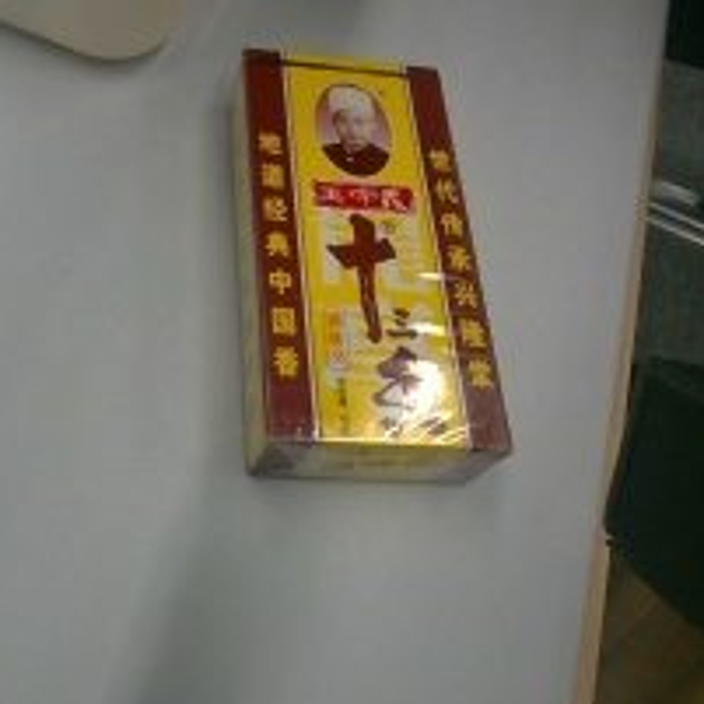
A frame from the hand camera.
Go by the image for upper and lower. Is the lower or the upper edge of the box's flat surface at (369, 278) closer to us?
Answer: The lower edge
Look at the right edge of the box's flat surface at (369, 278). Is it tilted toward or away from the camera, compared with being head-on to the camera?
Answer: Away from the camera
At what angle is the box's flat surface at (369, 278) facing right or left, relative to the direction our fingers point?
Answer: Right by 11°
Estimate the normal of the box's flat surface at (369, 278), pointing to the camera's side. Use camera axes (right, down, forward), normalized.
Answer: x=0.31, y=-0.47, z=-0.82
